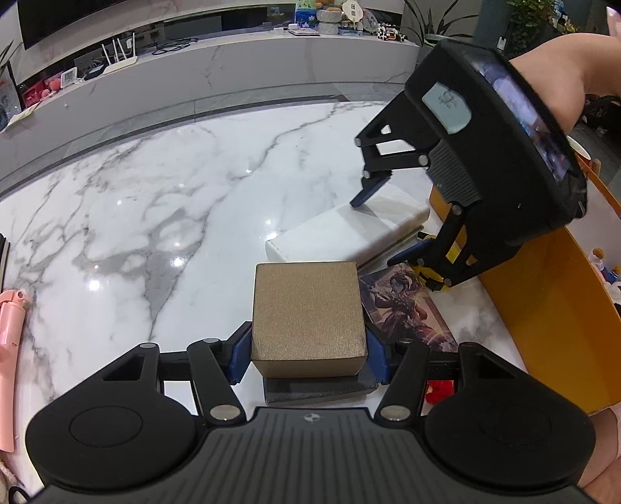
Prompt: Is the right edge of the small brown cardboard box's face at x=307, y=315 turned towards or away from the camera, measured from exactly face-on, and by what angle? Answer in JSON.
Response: {"direction": "towards", "degrees": 1}

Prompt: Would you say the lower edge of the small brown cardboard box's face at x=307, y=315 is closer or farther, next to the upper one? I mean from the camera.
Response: Closer.

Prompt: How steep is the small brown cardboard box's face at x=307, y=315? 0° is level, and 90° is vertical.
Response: 4 degrees.

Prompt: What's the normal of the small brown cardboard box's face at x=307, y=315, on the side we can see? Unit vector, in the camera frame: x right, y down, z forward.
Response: [0.00, -0.61, -0.79]

